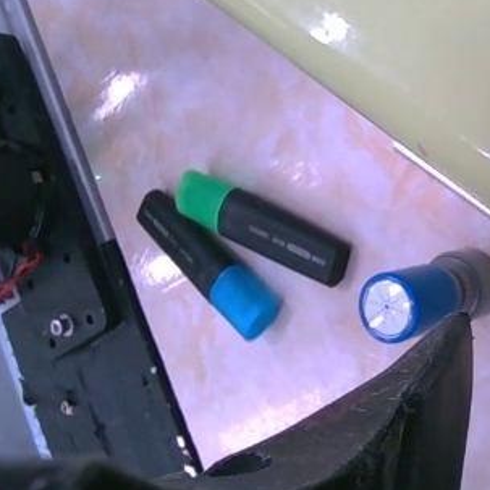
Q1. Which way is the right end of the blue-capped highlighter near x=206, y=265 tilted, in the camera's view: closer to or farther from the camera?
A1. Closer

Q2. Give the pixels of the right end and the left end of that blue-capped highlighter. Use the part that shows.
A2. x=270, y=325 and x=138, y=200

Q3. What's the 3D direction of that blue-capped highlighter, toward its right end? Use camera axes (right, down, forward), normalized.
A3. x=0.58, y=0.58, z=-0.57

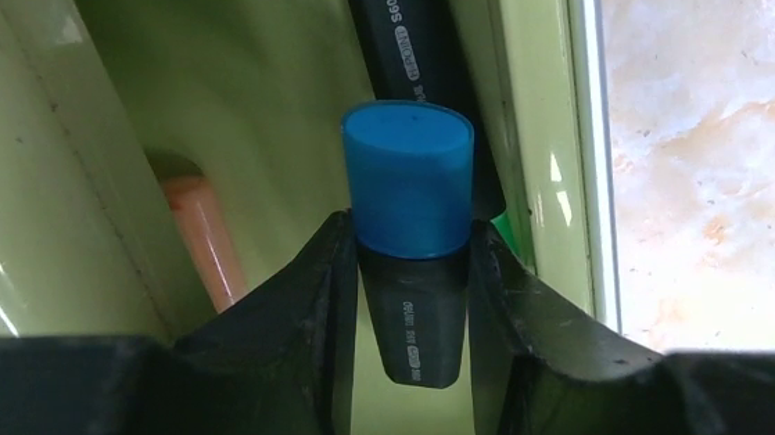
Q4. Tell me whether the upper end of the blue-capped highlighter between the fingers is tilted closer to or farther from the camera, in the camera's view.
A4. Closer

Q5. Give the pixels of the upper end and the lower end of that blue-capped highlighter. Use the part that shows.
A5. x=403, y=99 and x=418, y=389

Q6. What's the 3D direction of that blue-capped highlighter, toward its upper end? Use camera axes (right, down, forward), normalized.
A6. x=-0.06, y=-0.73, z=-0.68

